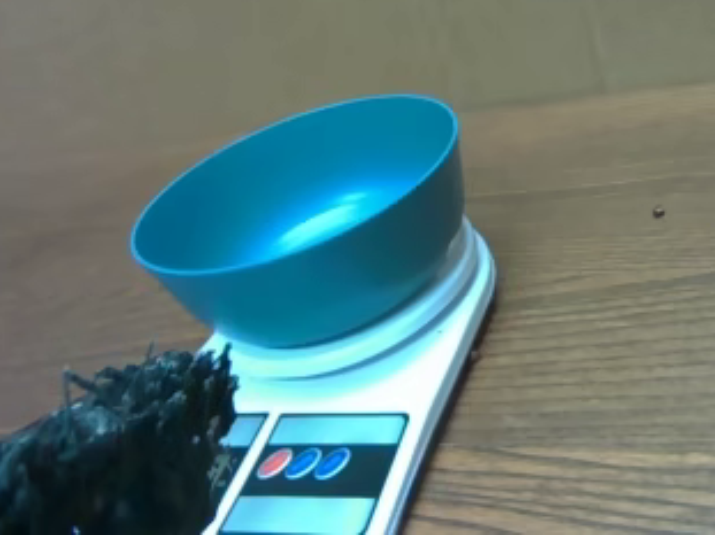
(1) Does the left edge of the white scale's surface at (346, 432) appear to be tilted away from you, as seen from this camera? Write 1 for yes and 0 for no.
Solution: 1
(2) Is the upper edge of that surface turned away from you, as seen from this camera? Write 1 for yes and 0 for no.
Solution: 1
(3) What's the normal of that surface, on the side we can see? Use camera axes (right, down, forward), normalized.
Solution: x=-0.37, y=-0.73, z=-0.57
